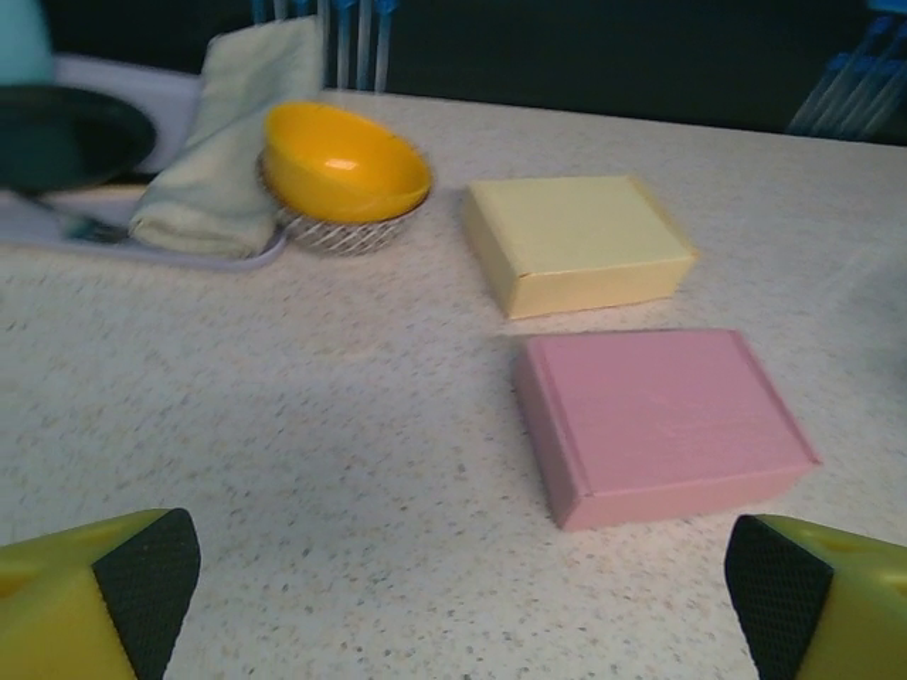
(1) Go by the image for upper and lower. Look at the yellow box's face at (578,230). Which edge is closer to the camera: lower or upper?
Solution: Lower.
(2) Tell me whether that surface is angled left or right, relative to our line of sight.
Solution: Right.
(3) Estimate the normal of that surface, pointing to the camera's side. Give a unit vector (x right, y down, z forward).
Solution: x=0.18, y=-0.60, z=-0.78
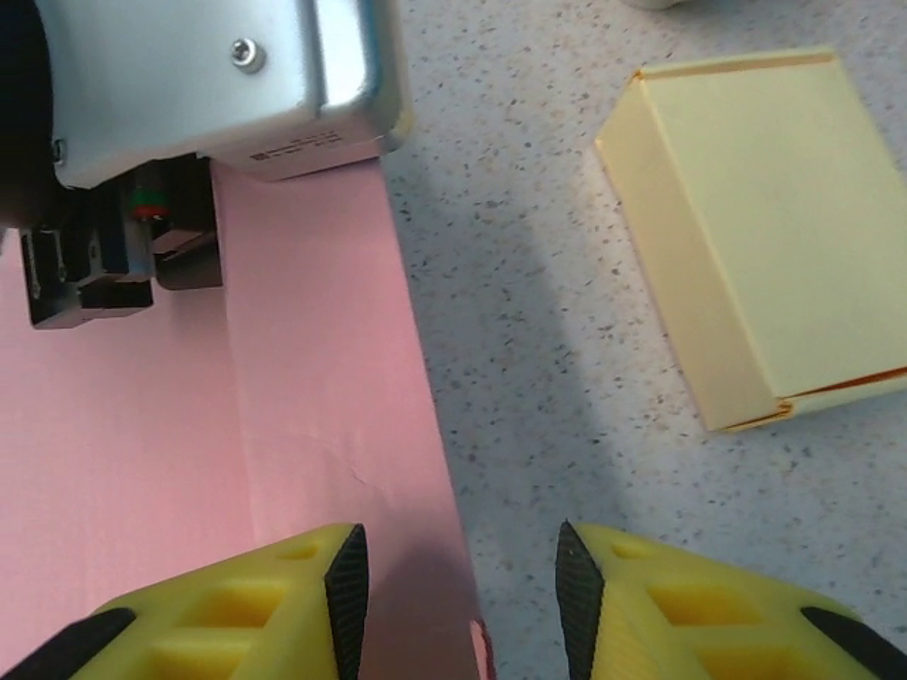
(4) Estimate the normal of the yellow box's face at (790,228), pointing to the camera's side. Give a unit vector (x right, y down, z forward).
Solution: x=0.12, y=-0.32, z=-0.94
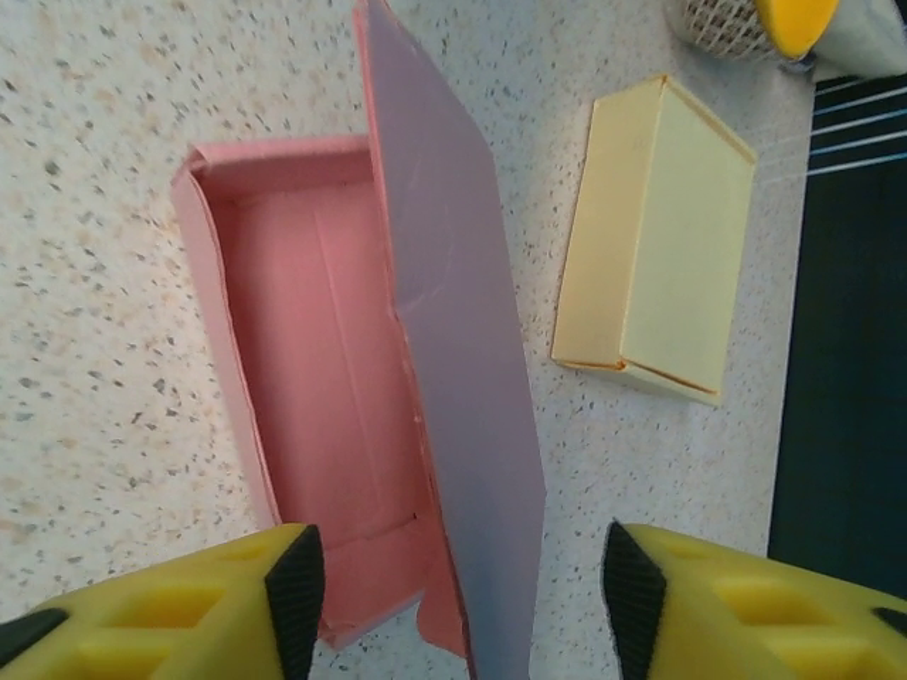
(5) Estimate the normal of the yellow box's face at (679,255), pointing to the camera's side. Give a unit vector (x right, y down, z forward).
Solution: x=0.60, y=0.03, z=-0.80
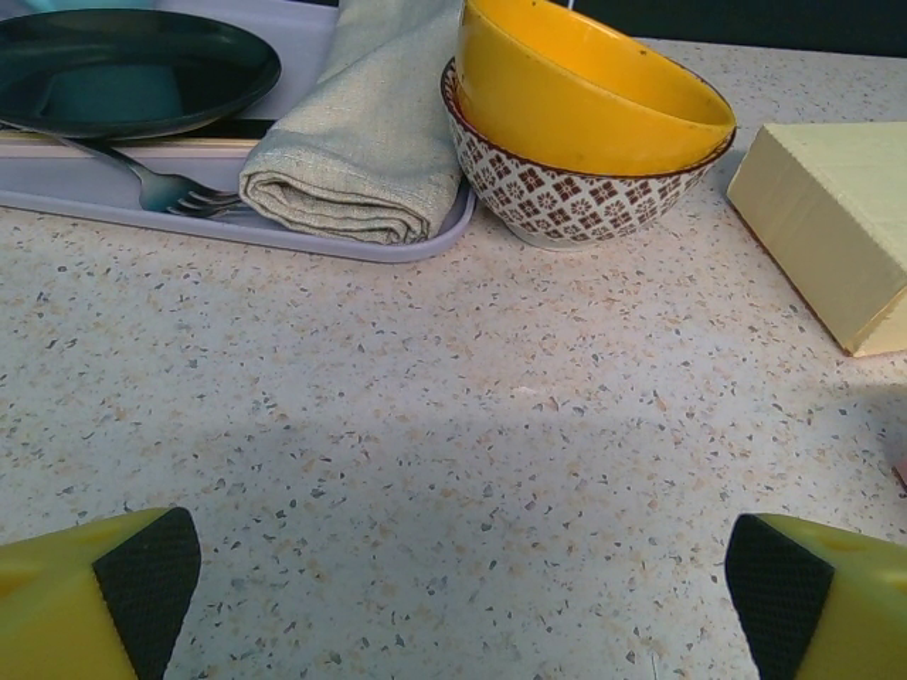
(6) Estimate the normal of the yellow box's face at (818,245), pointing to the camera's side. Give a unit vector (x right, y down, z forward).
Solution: x=-0.97, y=0.10, z=-0.20
